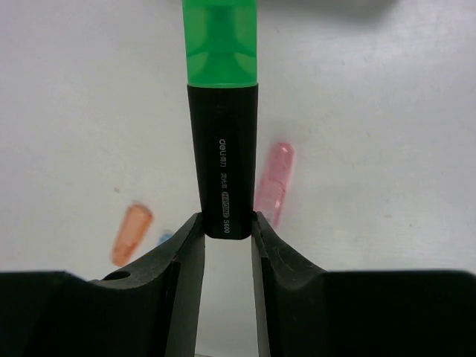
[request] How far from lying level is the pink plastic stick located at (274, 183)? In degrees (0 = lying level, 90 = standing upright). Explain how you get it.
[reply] Ends: lower (264, 224); upper (284, 142)
Axis, upper to lower (right, down, forward): x=-0.21, y=0.95, z=0.23
Up: x=-0.28, y=0.19, z=-0.94
Result: 1°
